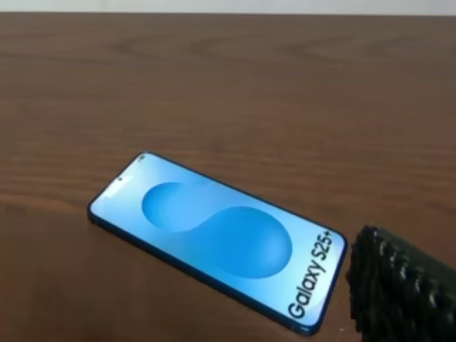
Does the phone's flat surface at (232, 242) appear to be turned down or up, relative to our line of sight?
Up
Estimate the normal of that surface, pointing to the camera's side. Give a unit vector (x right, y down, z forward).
(0.10, -0.73, -0.68)
